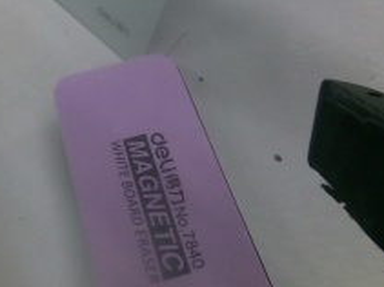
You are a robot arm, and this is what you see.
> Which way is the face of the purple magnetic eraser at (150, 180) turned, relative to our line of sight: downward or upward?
Up
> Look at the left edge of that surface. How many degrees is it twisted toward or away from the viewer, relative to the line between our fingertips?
Away by 6 deg
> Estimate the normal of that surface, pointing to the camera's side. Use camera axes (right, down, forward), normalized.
(0.11, -0.38, -0.92)
